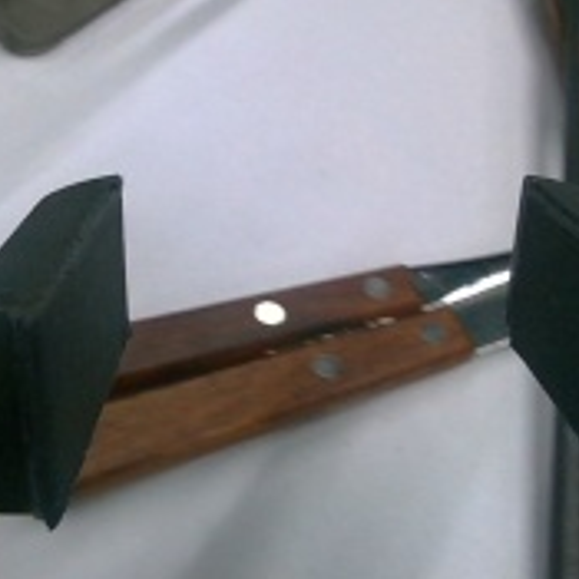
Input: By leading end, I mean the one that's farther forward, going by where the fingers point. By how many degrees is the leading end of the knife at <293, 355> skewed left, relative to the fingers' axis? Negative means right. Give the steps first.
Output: Ends: right <518, 282>; left <64, 428>
Axis, left to right (right, down, forward): [0.90, -0.26, 0.35]
Fingers: [-0.04, -0.44, 0.90]
Result: -67
